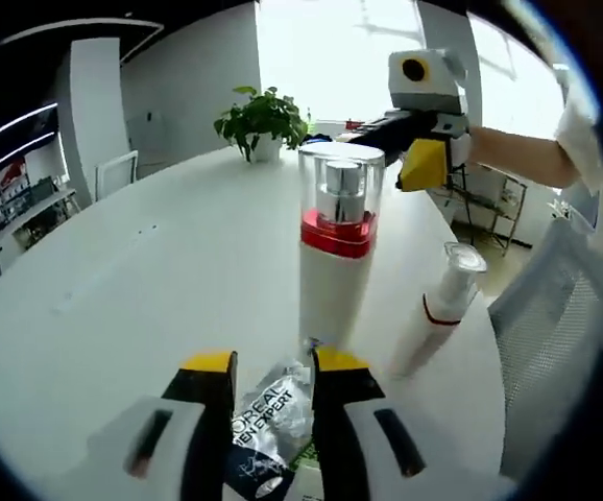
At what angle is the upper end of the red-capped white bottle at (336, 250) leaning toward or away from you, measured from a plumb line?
Away by 7 degrees.

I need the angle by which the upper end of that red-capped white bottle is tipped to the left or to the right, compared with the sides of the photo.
Right by 6 degrees.

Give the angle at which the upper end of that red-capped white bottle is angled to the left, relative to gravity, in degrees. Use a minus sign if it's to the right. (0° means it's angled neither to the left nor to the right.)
0

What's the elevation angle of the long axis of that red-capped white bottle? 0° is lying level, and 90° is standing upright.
83 degrees.

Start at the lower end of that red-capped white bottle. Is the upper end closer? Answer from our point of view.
Yes.

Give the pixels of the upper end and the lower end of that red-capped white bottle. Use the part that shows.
(343, 142) and (319, 356)

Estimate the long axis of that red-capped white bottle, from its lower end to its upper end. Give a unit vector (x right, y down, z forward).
[0.03, -0.89, -0.45]

